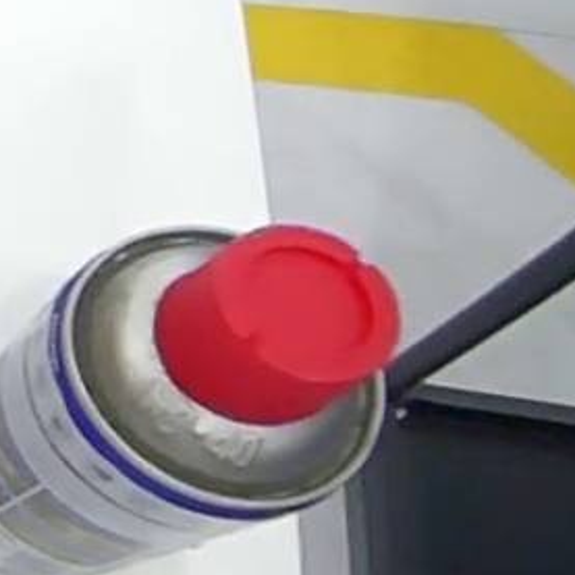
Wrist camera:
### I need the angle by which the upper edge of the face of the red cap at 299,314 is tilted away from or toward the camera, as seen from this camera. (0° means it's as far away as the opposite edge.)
away by 19 deg

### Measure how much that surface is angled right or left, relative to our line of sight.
right by 24 deg

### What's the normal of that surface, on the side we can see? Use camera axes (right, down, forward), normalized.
(0.37, -0.32, -0.87)

